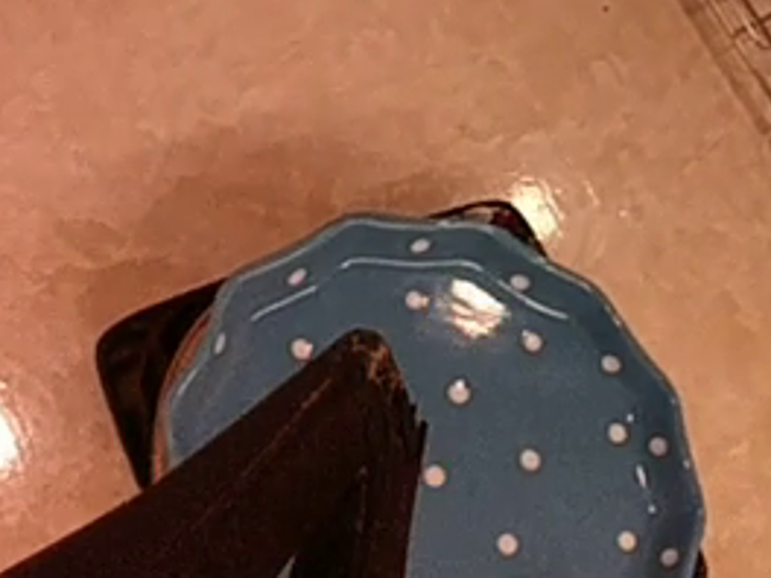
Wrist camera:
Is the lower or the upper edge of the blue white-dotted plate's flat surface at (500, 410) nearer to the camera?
lower
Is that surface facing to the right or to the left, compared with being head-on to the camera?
right
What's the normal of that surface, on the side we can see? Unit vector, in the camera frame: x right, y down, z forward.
(0.31, -0.23, -0.92)
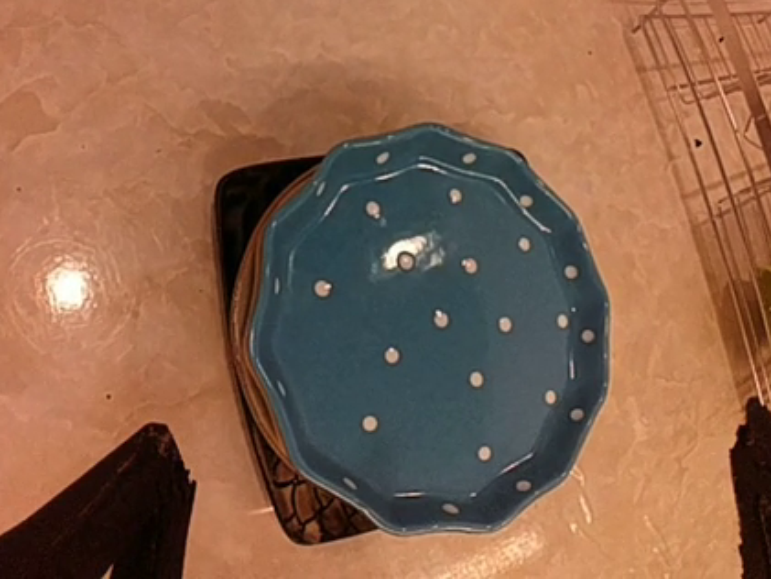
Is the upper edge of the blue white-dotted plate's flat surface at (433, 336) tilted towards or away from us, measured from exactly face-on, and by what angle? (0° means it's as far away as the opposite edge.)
5° away
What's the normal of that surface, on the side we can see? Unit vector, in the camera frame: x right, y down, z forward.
(0.45, -0.13, -0.88)
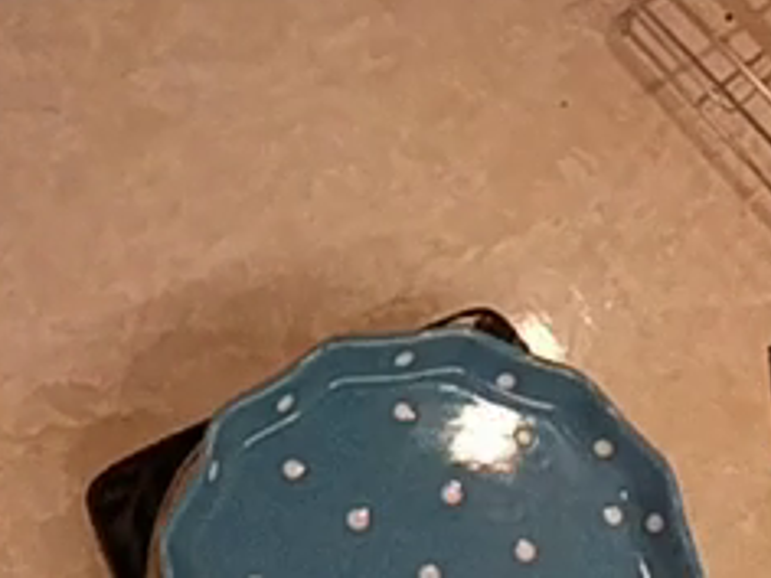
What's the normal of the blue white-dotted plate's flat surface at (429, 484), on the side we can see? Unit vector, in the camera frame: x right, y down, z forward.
(0.29, -0.39, -0.87)
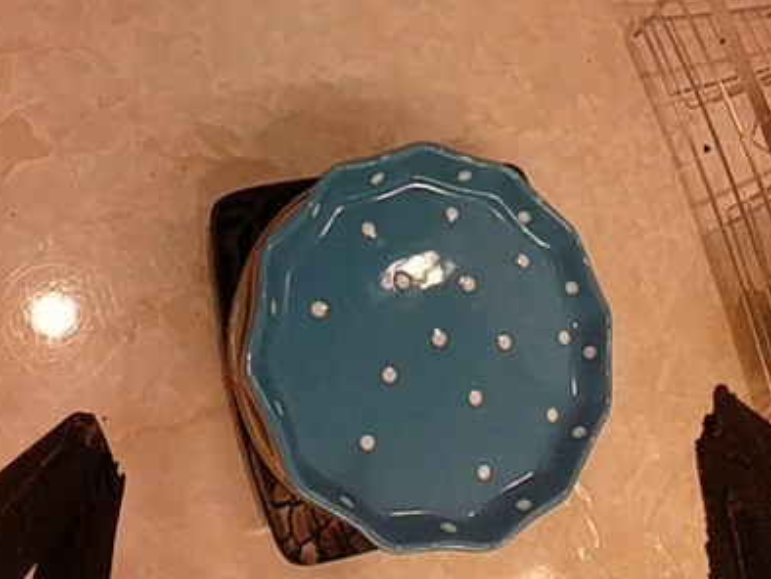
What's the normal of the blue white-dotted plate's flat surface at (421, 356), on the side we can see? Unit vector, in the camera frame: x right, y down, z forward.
(0.44, -0.17, -0.88)
